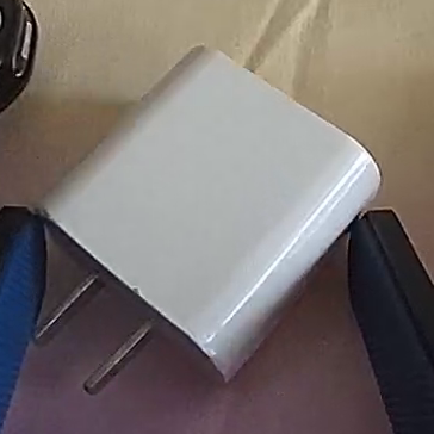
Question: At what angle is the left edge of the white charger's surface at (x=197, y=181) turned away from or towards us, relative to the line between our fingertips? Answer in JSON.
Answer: {"direction": "away", "degrees": 6}

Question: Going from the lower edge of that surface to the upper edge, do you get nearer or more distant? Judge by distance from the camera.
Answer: More distant.

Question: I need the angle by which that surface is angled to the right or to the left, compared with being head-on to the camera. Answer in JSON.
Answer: {"direction": "left", "degrees": 5}

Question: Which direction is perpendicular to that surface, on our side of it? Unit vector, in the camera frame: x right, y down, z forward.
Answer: [-0.06, -0.37, -0.93]

